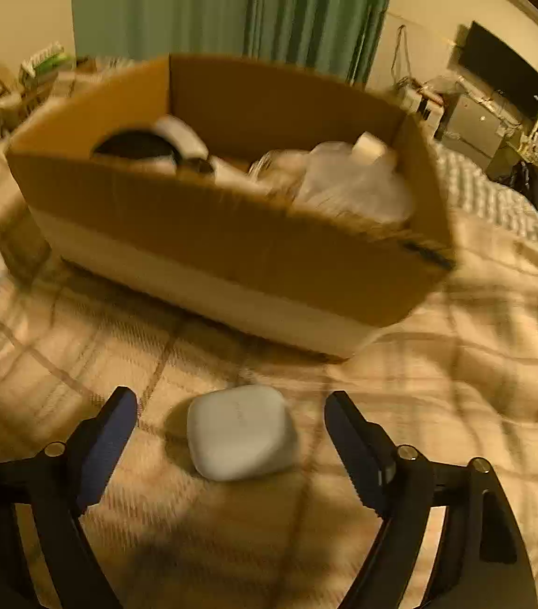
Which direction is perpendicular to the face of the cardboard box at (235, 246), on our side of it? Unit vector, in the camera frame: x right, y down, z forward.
(-0.26, 0.78, -0.56)

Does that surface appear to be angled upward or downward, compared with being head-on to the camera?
Down

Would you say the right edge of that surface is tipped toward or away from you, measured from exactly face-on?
Toward

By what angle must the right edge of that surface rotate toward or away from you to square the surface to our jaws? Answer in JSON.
{"turn": "away", "degrees": 19}

